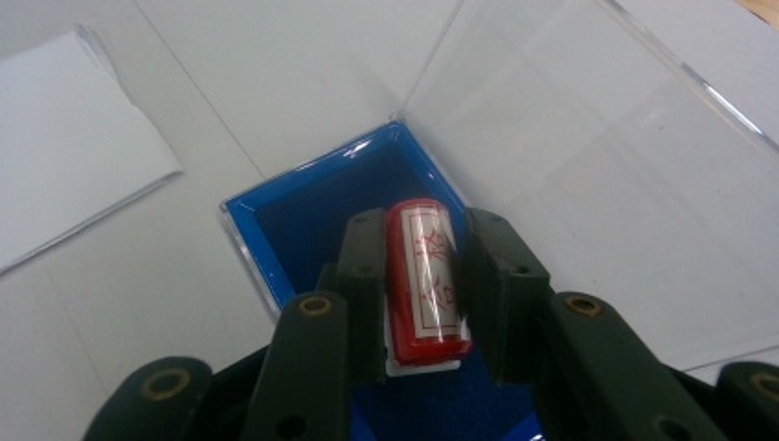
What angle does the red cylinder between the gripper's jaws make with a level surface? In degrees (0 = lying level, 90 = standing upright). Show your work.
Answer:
Ends: lower (429, 364); upper (416, 199)
Axis, upper to lower (right, down, forward): x=0.05, y=0.94, z=-0.34
Up: x=0.06, y=-0.39, z=-0.92
Result: 3 degrees
